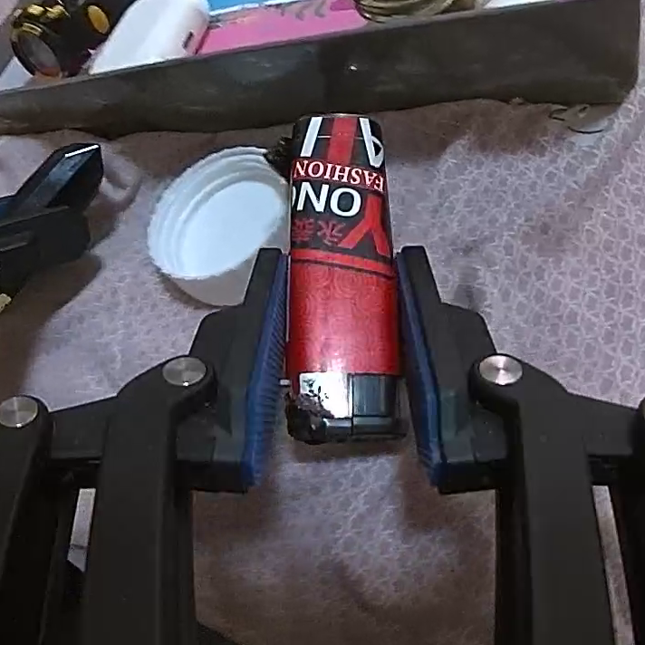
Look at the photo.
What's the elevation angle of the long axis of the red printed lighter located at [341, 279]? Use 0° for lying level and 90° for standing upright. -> 1 degree
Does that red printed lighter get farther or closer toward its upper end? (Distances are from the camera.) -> Farther
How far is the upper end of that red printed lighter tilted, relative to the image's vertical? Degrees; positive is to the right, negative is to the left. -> 0
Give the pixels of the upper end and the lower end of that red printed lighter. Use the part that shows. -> [341, 114] and [340, 443]
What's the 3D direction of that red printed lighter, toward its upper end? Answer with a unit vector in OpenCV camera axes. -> [0.02, -0.95, 0.30]
